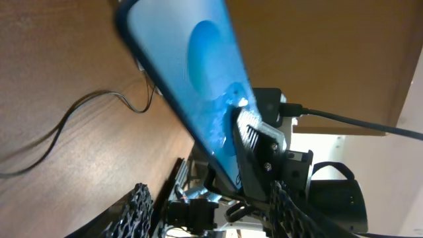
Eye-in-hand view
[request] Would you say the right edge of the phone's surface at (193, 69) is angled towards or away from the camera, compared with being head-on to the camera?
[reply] away
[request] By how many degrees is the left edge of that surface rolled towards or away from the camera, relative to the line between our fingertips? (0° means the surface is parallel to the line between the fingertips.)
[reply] towards by 55°
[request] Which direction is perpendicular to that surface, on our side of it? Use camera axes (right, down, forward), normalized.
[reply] x=0.81, y=0.18, z=-0.55
